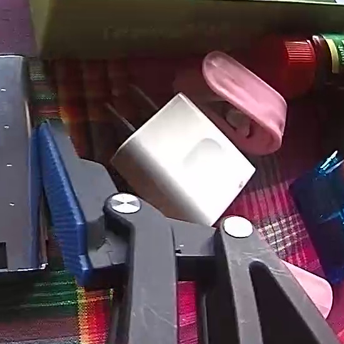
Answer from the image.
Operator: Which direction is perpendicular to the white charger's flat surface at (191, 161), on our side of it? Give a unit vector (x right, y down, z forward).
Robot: x=0.40, y=-0.33, z=-0.85
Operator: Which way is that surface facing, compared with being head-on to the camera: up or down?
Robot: up
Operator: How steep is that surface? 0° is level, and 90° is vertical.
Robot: 2°
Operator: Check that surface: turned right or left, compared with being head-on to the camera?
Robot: right
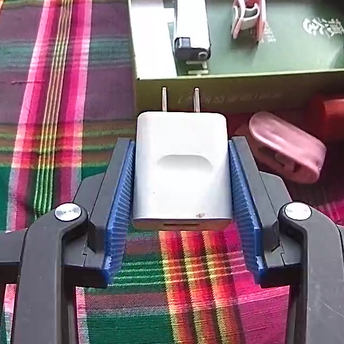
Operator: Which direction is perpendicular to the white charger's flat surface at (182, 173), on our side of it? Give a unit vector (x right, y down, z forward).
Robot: x=0.06, y=-0.33, z=-0.94
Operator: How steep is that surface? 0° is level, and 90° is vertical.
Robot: 4°
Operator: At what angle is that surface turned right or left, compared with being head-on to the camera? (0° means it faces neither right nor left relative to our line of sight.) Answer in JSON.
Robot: {"direction": "right", "degrees": 5}
